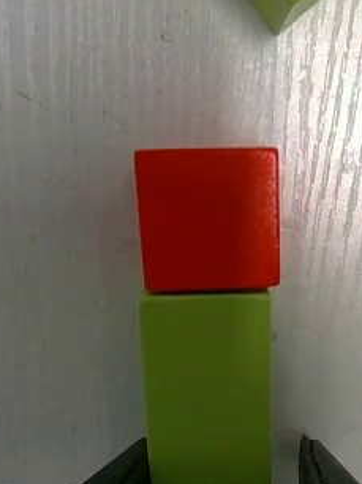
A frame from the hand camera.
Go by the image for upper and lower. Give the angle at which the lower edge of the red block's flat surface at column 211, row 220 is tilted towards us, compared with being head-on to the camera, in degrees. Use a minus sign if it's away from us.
-4
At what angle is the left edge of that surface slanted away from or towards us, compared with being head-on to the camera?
2 degrees away.
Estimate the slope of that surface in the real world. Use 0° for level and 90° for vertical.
1 degree.
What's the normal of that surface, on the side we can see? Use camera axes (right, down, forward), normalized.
(-0.08, 0.11, -0.99)
